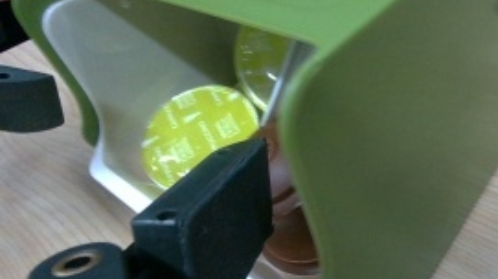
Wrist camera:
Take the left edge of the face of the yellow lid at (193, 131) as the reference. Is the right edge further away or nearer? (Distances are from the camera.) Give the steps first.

Normal (right, down, forward): [-0.35, -0.35, -0.87]
Result: nearer

